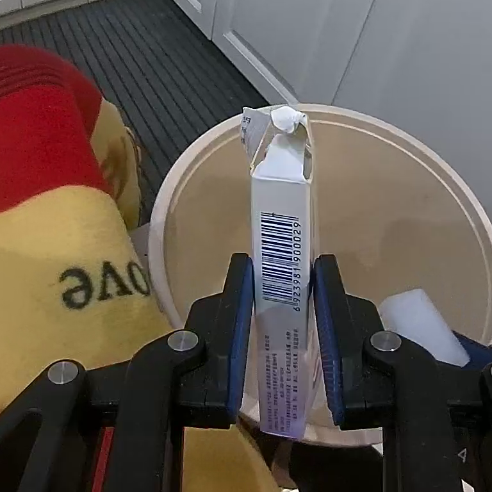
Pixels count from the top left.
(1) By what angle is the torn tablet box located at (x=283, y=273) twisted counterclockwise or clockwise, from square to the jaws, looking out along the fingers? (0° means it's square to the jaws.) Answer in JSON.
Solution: {"direction": "CCW", "degrees": 2}
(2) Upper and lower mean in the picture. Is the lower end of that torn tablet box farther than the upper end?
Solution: Yes
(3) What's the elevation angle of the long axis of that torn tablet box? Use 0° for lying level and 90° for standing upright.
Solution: 42°
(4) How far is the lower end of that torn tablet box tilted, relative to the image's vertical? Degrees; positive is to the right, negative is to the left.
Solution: 1
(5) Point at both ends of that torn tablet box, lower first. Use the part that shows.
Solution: (x=286, y=438) and (x=280, y=106)
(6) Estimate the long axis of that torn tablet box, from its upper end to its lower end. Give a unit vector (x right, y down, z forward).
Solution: (0.03, 0.97, 0.25)
